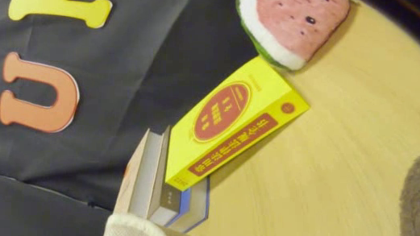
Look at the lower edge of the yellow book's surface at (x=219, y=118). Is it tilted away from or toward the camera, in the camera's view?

Toward the camera.

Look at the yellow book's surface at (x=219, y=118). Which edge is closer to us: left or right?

The right edge.

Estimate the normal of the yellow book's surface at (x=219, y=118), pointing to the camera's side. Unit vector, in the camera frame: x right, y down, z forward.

x=-0.74, y=-0.55, z=-0.39

